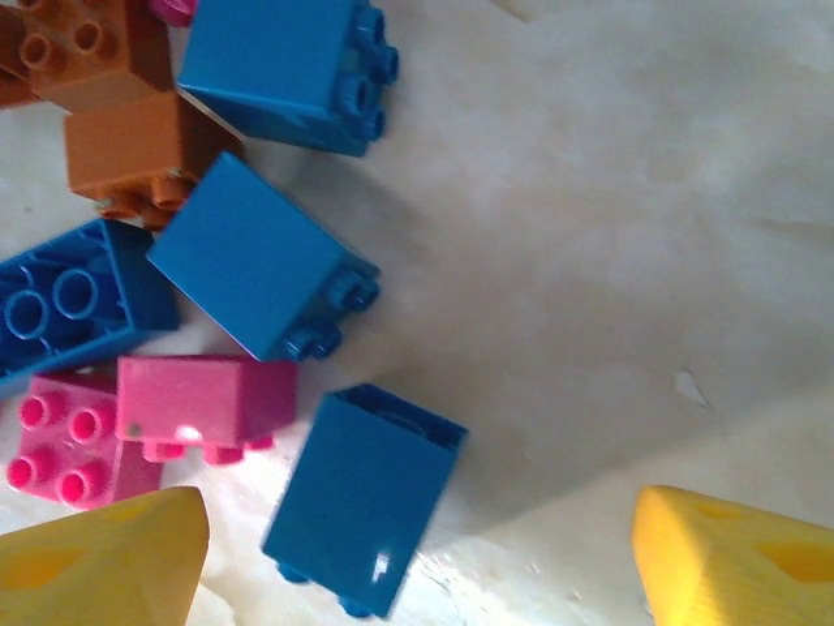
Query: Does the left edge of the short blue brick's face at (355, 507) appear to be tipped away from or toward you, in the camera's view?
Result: away
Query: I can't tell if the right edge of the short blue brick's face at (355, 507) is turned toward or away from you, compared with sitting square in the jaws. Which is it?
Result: toward
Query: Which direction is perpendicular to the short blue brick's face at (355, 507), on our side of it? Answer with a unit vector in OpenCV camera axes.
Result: [-0.16, -0.06, -0.99]
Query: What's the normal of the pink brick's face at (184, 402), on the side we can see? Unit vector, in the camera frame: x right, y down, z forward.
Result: [-0.19, -0.07, -0.98]
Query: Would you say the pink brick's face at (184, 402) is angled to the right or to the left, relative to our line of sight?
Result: left
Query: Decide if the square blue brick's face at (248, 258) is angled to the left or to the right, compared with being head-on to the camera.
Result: left
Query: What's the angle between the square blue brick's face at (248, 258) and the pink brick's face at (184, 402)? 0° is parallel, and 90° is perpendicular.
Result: 1 degree
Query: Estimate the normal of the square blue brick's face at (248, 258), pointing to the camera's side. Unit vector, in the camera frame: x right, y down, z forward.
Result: [-0.17, -0.06, -0.98]
